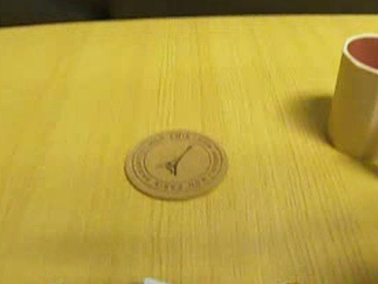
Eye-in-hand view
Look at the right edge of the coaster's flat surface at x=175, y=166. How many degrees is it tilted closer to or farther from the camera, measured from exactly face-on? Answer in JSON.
{"direction": "closer", "degrees": 3}
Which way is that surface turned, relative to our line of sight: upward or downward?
up
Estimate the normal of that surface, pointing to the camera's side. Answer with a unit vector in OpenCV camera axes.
[-0.01, -0.70, -0.72]
